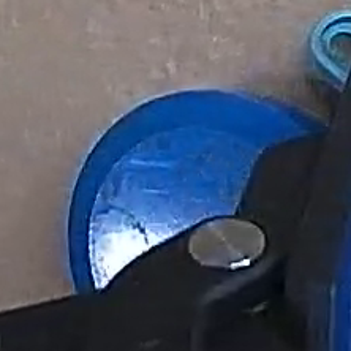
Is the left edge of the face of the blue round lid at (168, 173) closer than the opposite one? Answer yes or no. no
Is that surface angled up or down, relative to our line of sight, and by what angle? 1° down
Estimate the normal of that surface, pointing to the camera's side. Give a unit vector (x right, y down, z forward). (-0.49, 0.02, -0.87)
